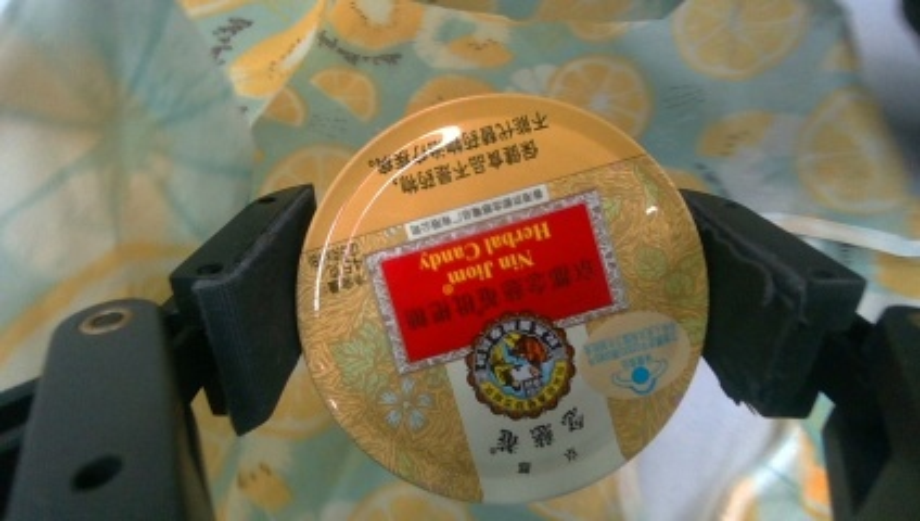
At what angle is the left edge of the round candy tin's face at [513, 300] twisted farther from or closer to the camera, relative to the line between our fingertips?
Closer to the camera by 1°.

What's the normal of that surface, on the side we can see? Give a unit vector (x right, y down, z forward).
x=0.01, y=0.03, z=-1.00

